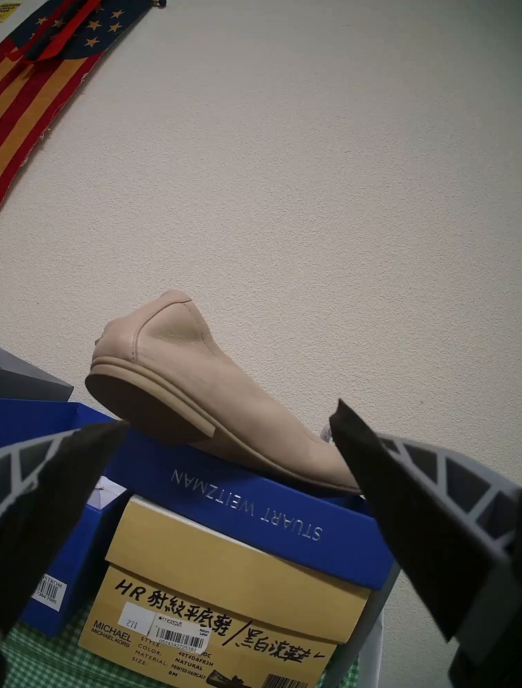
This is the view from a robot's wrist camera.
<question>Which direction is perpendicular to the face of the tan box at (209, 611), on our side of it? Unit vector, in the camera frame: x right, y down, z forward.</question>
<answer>[0.06, -0.13, -0.99]</answer>
